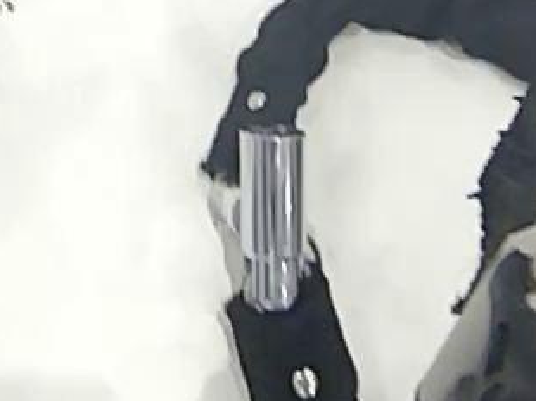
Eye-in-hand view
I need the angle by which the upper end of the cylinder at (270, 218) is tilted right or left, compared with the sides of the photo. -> Left by 2 degrees
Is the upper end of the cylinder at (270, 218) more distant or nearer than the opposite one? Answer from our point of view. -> Nearer
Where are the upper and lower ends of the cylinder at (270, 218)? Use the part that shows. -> (266, 128) and (273, 312)
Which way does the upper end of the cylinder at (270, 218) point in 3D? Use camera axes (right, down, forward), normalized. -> x=-0.02, y=-0.99, z=-0.13
